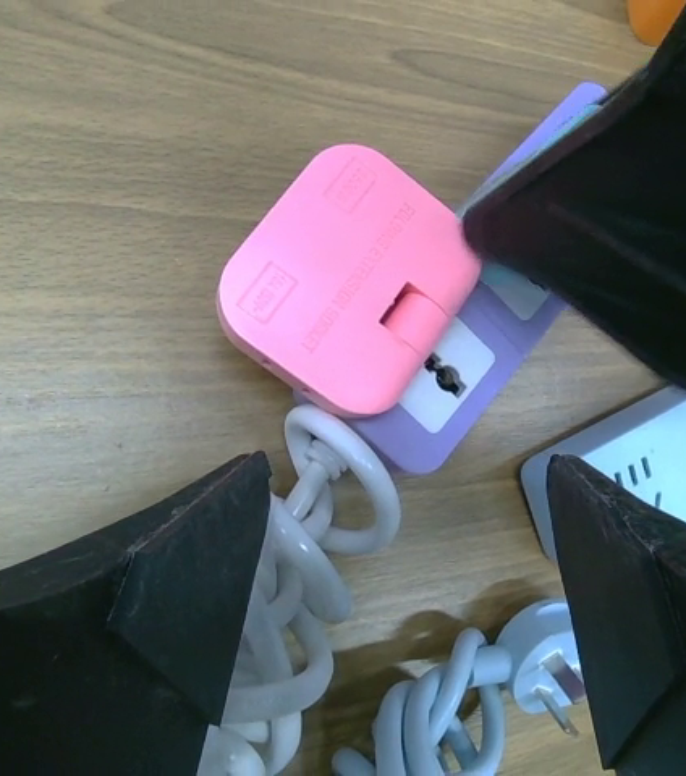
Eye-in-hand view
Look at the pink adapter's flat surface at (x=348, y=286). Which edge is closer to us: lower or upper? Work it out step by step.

Normal (right, down, forward): x=0.18, y=-0.13, z=-0.97
Result: lower

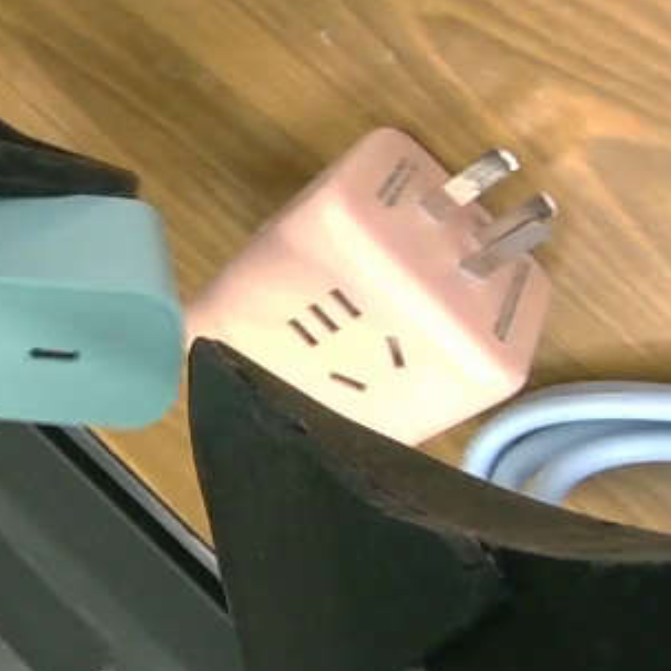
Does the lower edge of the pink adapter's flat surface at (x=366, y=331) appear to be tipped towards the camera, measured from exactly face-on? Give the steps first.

Normal (right, down, forward): x=-0.26, y=0.46, z=-0.85
Result: no

